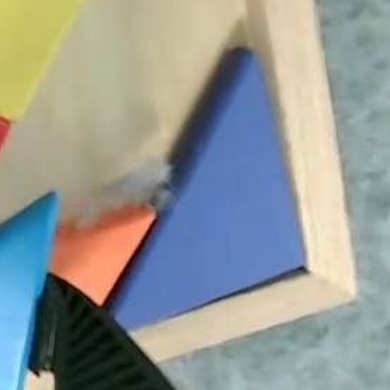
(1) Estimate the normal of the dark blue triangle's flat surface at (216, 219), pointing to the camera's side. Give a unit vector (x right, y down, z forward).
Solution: (0.40, 0.28, -0.87)
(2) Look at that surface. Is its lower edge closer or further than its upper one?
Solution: Further.
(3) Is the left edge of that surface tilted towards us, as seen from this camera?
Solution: Yes.
